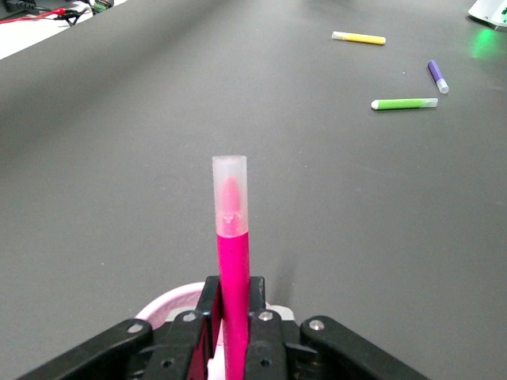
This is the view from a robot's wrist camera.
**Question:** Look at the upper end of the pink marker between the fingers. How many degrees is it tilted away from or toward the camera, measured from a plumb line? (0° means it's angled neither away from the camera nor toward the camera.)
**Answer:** Away by 34°

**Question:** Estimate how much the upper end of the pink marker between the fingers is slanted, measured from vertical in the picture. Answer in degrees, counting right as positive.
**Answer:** -2

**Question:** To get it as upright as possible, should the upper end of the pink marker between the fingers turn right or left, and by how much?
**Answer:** Turn it right by 9°

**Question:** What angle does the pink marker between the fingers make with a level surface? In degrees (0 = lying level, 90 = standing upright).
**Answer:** 55°

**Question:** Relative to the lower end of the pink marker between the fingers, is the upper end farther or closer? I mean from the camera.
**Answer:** Closer

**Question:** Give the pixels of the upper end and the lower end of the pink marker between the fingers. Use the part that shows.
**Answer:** 231,156 and 237,379

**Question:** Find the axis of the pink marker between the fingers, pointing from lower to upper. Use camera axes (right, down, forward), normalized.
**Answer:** [-0.01, -0.98, -0.21]

